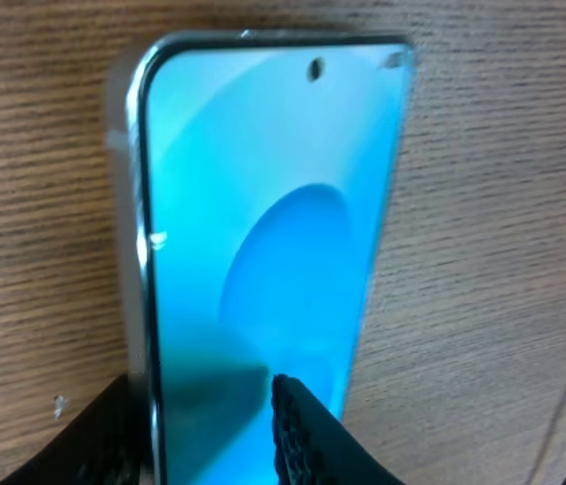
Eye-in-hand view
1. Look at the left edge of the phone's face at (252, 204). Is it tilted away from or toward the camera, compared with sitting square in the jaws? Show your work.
Normal (right, down, forward): [0.54, 0.36, -0.76]
Line between the fingertips: [0.99, 0.01, 0.15]
Result: toward
